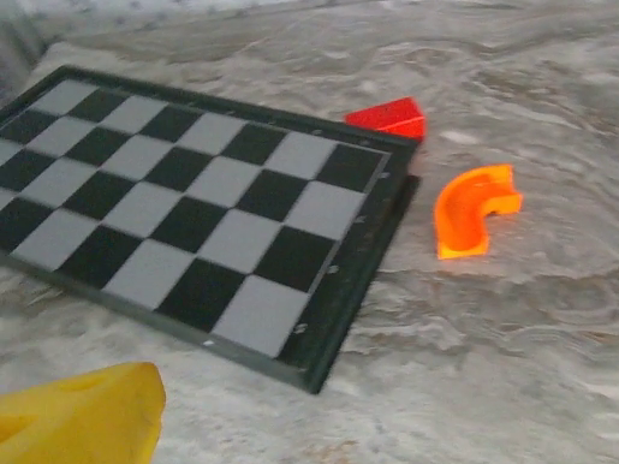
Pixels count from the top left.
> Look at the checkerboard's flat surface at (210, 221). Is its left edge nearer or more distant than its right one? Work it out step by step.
Normal (right, down, forward): [-0.20, -0.60, -0.78]
Result: more distant
